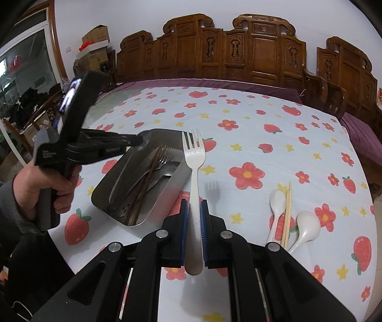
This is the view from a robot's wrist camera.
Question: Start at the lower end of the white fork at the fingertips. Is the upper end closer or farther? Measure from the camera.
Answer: Farther.

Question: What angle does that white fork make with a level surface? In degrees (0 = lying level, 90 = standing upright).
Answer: 4 degrees.

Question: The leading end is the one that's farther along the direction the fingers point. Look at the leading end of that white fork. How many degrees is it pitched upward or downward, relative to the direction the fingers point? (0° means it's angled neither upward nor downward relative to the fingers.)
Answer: 28 degrees up.

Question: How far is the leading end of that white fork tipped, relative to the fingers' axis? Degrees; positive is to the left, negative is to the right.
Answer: 0

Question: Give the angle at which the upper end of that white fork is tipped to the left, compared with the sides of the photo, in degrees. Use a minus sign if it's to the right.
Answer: 0

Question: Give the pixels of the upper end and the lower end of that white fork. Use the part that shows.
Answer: [194, 129] and [194, 275]

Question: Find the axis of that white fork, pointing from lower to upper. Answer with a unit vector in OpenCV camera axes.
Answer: (0.02, -0.65, 0.76)

